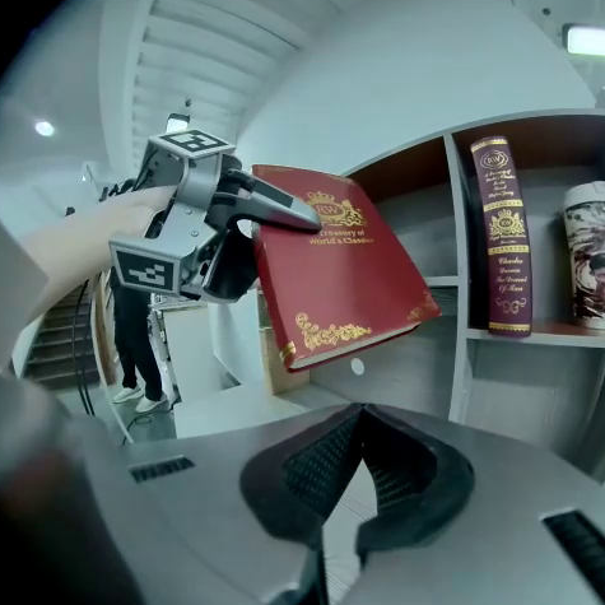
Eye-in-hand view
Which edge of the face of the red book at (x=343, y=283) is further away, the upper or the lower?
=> upper
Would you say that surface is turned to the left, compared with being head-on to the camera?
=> no
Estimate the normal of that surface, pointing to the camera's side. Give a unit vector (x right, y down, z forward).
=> (0.17, -0.52, -0.84)
